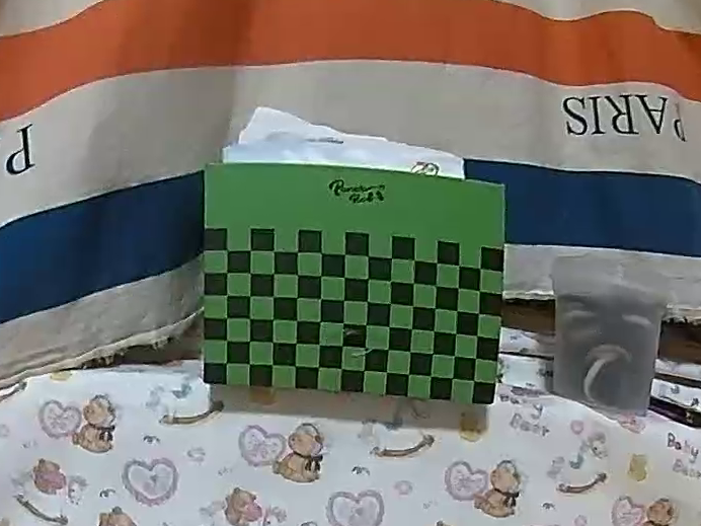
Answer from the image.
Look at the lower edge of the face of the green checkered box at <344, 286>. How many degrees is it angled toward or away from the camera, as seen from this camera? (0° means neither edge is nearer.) 0°
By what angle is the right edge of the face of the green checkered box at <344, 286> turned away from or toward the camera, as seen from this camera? 4° away
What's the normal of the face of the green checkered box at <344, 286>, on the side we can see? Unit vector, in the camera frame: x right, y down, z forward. x=0.08, y=-0.04, z=-1.00
